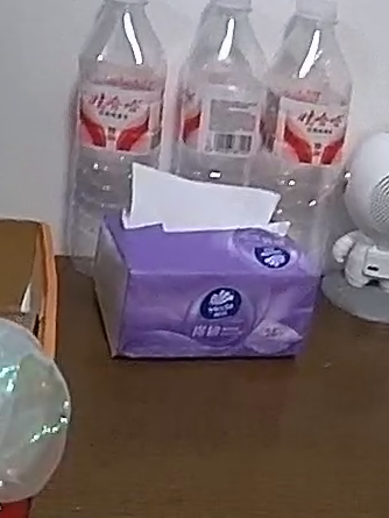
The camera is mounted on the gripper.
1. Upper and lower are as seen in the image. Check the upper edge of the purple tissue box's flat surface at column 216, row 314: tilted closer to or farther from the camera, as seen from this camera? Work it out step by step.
Normal (right, down, forward): [0.26, 0.42, -0.87]
Result: closer
